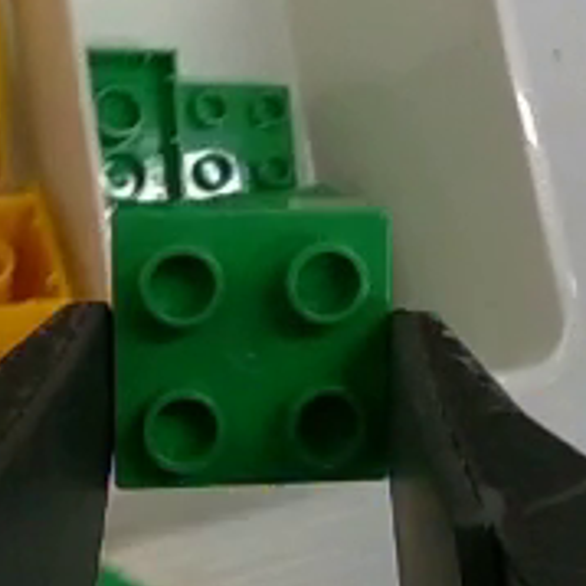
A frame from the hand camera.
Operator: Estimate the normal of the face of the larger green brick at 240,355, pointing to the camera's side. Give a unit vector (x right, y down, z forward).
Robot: [0.02, 0.12, -0.99]
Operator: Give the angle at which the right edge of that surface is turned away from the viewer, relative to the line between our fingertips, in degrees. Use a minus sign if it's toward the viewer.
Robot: 3
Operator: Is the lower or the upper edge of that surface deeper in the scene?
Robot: Lower.
